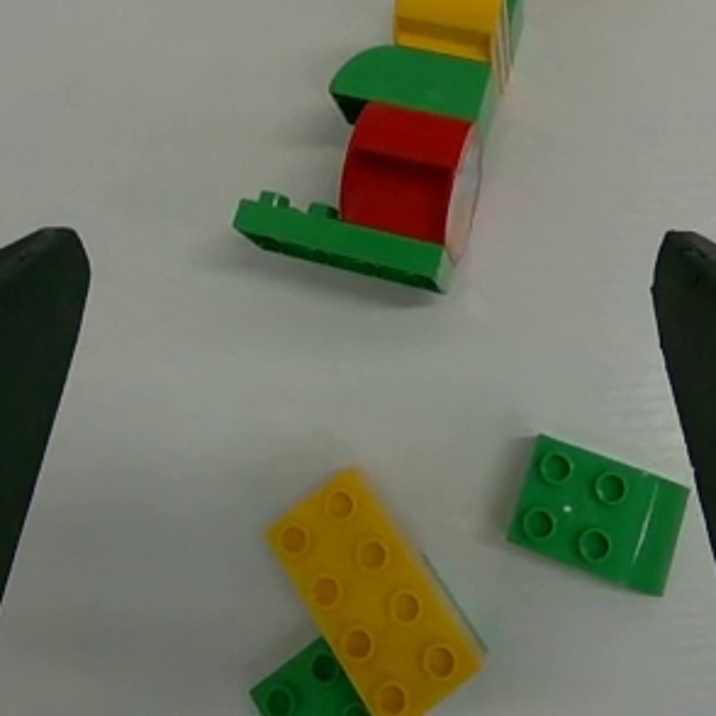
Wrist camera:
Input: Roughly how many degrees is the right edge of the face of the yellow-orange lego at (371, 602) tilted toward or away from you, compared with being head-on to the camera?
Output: Toward me by 7 degrees.
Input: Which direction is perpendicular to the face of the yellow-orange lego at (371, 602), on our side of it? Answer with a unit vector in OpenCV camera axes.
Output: (-0.14, -0.12, -0.98)
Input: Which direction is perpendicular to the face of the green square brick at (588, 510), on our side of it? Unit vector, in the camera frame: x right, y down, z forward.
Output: (-0.24, -0.08, -0.97)
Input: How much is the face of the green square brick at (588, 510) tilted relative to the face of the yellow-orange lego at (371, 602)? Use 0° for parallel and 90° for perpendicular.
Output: 6 degrees.
